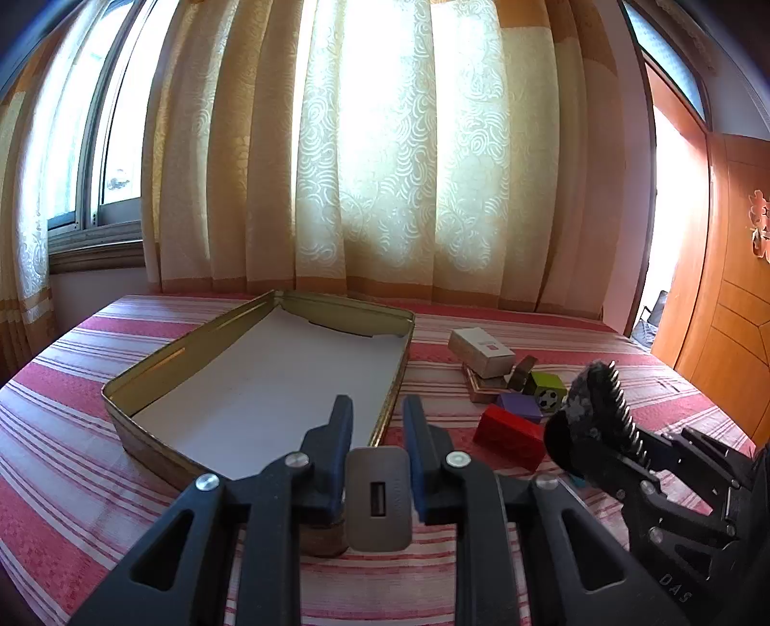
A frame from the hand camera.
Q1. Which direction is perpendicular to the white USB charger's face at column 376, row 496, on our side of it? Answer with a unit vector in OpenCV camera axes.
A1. (-0.01, -0.64, -0.77)

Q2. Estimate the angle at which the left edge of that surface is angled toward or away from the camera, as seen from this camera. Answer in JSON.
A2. {"direction": "away", "degrees": 2}

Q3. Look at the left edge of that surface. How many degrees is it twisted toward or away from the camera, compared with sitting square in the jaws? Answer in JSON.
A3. {"direction": "away", "degrees": 3}

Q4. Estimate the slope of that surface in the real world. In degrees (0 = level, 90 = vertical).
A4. 31 deg

